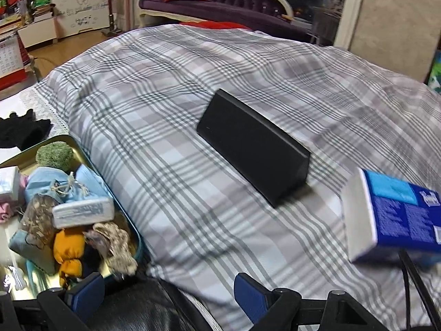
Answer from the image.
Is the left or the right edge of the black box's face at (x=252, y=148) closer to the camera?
the right edge
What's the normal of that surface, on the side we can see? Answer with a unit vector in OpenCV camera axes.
x=-0.66, y=-0.05, z=-0.75
